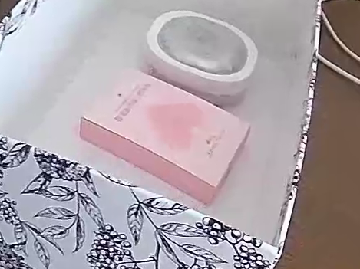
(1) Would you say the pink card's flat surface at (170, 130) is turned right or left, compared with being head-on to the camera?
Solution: Right
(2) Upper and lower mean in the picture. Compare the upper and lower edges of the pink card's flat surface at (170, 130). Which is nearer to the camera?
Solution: The lower edge
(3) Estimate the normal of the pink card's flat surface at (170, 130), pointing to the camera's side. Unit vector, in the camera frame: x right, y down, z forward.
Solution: [0.20, -0.70, -0.69]
